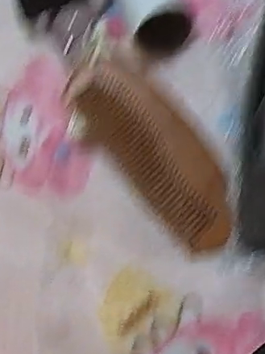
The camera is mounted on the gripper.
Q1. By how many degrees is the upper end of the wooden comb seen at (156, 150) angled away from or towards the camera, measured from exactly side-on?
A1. Away from the camera by 14 degrees.

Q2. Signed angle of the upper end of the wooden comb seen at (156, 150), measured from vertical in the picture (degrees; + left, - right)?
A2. 35

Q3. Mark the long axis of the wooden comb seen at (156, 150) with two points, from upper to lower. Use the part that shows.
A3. (94, 53) and (227, 241)

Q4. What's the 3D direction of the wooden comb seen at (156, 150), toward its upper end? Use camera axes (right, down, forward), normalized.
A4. x=-0.60, y=-0.77, z=0.22

